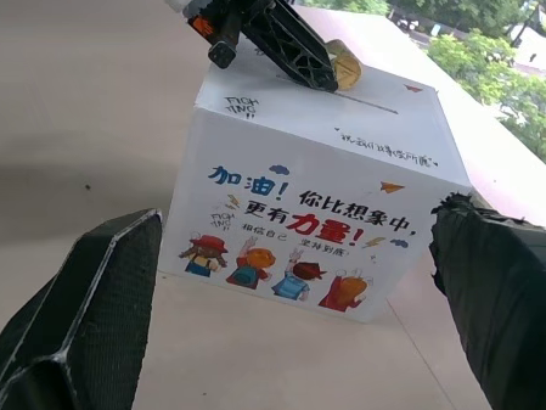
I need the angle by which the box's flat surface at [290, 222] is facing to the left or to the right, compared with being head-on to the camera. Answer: To the left by 1°.
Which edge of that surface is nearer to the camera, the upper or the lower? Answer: The upper edge.
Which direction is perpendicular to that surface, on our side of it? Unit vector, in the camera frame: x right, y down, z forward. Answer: (-0.04, 0.61, -0.79)
